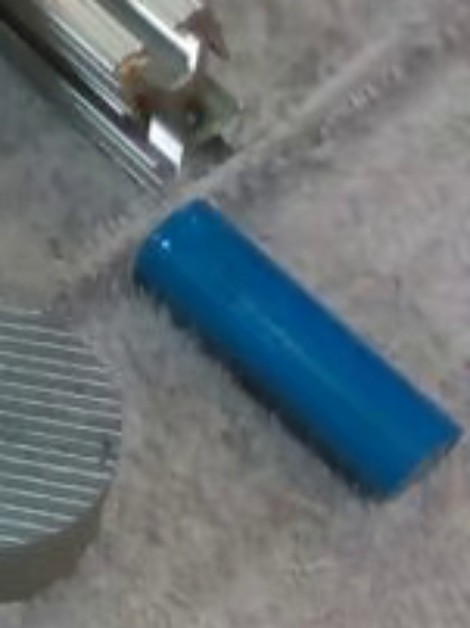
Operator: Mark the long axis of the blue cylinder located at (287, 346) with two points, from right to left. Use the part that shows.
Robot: (422, 473) and (159, 226)
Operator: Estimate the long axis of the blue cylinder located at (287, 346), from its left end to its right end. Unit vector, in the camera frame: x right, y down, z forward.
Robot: x=0.68, y=0.69, z=-0.25
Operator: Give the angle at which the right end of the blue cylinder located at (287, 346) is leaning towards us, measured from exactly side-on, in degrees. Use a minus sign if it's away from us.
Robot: 13
